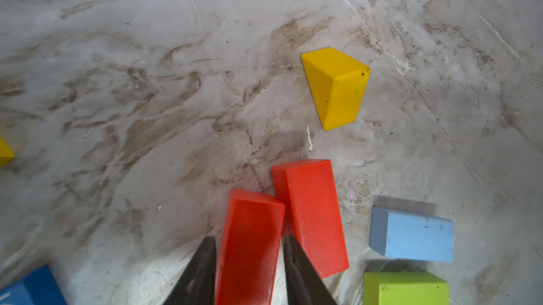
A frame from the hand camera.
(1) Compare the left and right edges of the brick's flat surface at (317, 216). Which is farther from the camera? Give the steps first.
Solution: Normal (right, down, forward): x=0.31, y=-0.01, z=-0.95
Result: Right.
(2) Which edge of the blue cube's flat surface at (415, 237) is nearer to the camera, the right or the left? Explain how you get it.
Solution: Normal (right, down, forward): x=0.29, y=0.00, z=-0.96
Result: Left.
